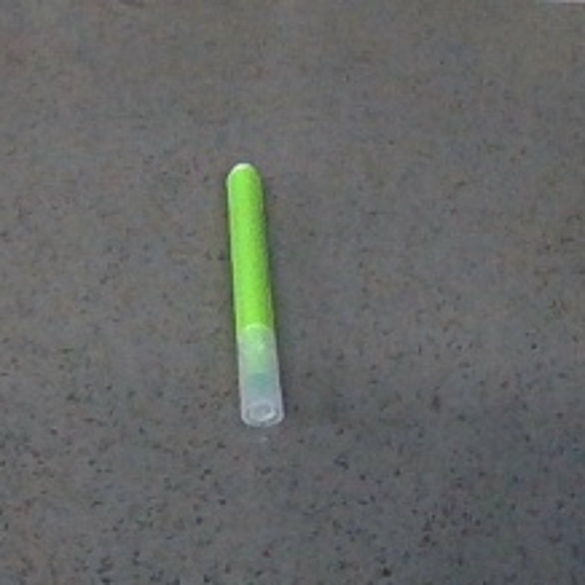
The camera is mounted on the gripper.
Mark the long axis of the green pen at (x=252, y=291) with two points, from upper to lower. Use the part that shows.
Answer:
(x=243, y=164) and (x=261, y=425)
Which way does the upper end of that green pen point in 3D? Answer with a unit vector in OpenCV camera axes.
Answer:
[-0.07, -0.73, 0.68]
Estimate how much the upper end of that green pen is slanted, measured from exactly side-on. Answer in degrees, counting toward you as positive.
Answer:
-44
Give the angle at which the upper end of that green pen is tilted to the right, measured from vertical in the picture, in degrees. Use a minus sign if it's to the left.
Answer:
-4
